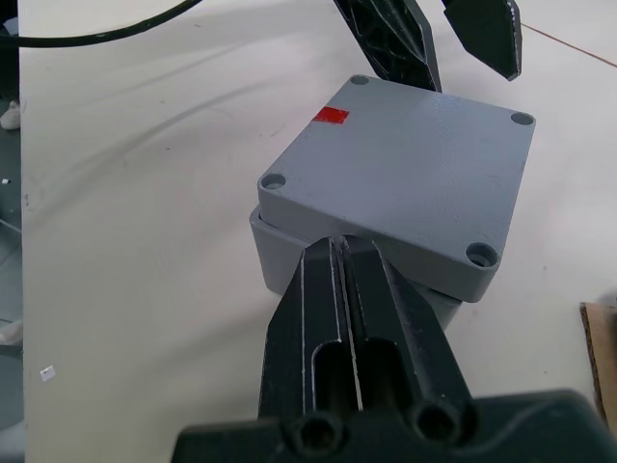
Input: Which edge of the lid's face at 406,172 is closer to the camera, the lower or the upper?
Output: Lower.
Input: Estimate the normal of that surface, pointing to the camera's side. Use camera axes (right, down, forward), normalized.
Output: x=-0.03, y=-0.65, z=-0.76
